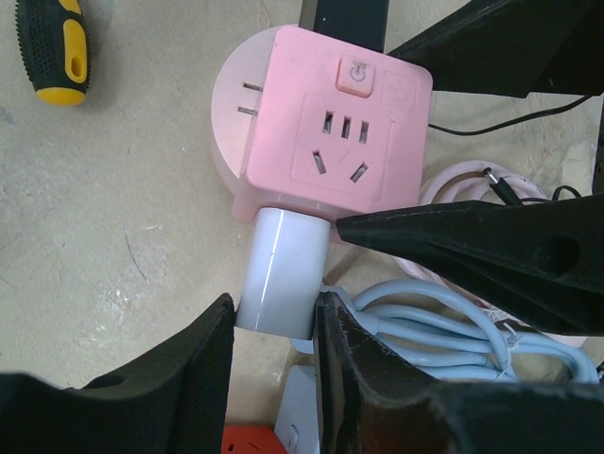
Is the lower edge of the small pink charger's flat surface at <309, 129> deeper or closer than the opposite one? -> Closer
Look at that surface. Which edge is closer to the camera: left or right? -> Left
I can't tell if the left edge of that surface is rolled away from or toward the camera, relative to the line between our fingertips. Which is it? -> Toward
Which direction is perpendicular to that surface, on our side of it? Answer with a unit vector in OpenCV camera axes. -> x=0.22, y=-0.13, z=-0.97
